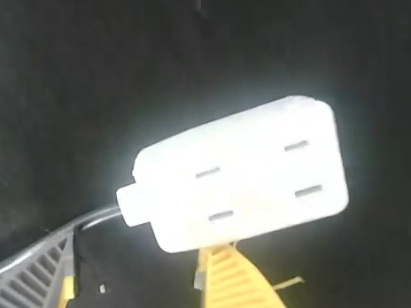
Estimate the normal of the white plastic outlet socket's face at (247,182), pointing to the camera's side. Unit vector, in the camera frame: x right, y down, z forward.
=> x=0.01, y=0.31, z=-0.95
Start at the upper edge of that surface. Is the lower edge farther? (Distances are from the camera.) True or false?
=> true
